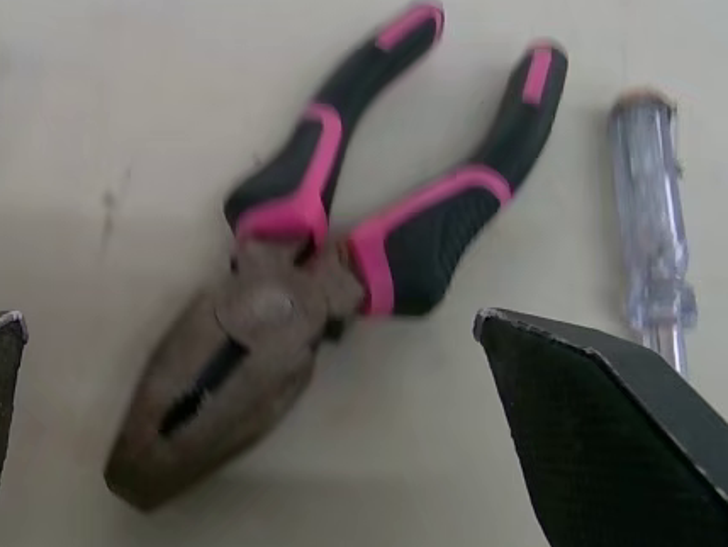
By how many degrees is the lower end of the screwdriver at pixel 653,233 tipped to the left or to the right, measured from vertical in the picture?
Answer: 5° to the right
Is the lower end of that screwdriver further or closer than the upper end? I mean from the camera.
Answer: closer
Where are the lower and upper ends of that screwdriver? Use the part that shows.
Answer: 665,376 and 641,89
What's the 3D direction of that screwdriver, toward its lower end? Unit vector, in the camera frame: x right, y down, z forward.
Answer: (-0.16, 0.77, -0.61)
